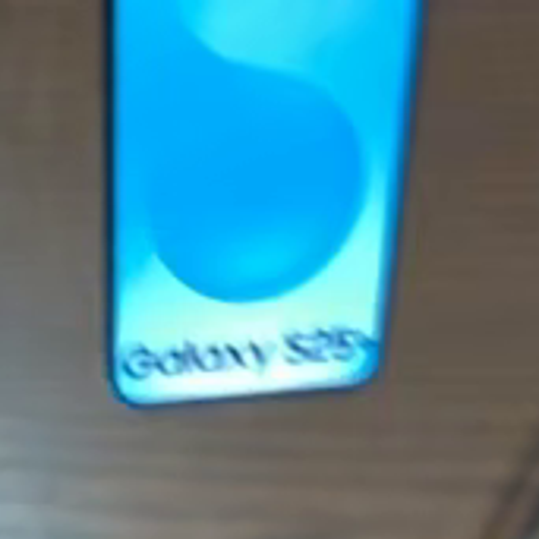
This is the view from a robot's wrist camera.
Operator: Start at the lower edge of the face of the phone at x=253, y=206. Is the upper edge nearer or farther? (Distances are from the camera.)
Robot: nearer
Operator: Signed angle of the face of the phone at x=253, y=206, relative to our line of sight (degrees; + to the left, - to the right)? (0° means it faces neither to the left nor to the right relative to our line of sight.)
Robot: -19
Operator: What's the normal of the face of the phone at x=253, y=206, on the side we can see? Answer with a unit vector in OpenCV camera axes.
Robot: x=0.34, y=0.21, z=-0.92
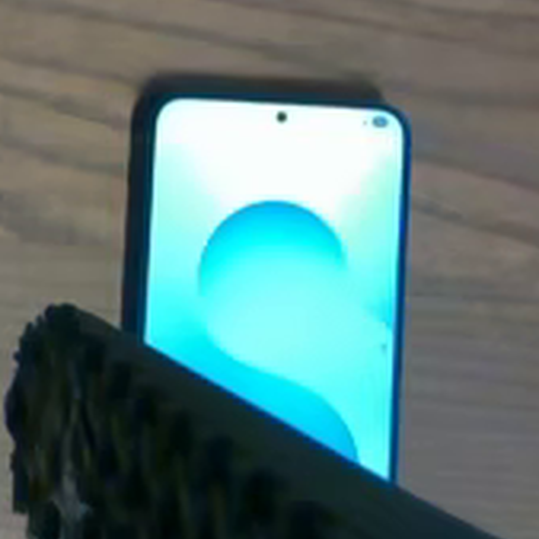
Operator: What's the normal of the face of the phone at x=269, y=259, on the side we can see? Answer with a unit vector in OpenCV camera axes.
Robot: x=0.60, y=0.19, z=-0.78
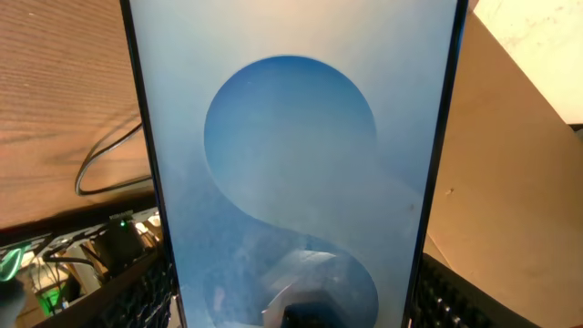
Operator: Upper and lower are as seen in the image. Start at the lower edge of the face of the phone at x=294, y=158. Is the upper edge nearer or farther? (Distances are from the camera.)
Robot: nearer
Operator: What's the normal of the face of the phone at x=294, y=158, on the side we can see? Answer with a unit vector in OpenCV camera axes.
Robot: x=-0.03, y=0.33, z=-0.94
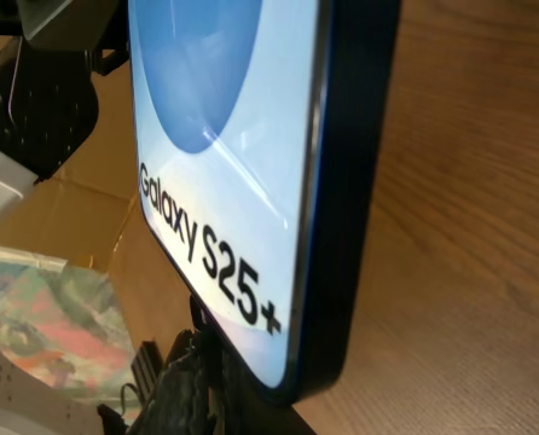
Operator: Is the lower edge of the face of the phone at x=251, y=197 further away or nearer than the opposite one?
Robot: further away
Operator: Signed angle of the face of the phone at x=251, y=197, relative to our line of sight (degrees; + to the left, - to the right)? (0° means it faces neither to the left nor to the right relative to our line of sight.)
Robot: 58
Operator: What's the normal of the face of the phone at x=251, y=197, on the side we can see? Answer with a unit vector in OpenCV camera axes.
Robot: x=-0.82, y=0.11, z=-0.56
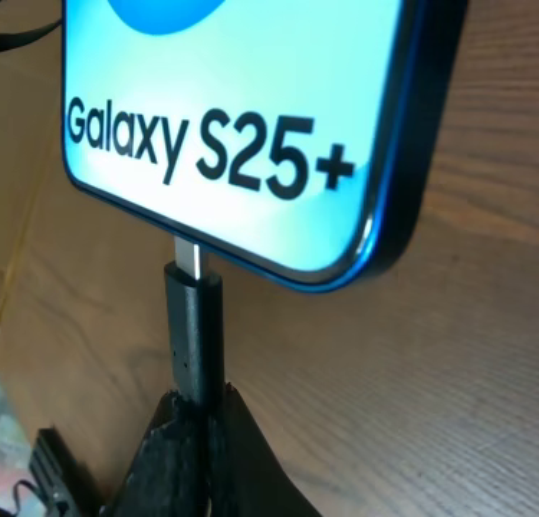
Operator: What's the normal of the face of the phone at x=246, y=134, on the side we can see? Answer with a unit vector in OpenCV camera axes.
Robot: x=-0.65, y=0.11, z=-0.76
